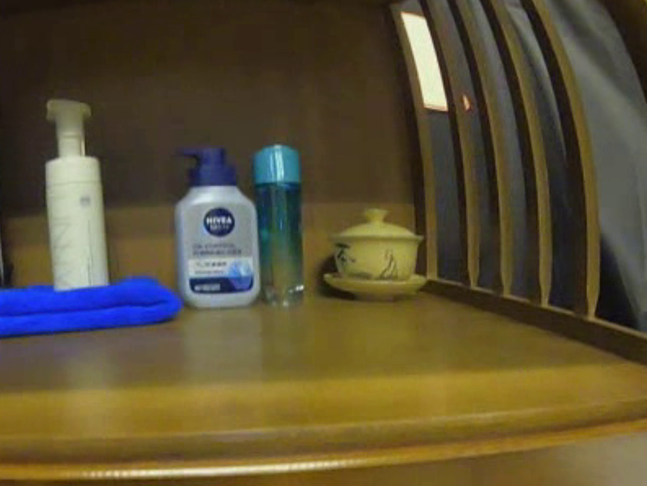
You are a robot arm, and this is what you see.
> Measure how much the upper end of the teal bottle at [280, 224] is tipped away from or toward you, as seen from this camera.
3° toward.
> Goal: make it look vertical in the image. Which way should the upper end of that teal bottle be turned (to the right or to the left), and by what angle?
Turn it 4° right.
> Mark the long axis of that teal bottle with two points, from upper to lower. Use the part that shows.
[274, 145] and [284, 304]
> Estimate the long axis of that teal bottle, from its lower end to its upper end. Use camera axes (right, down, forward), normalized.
x=-0.01, y=-1.00, z=-0.09
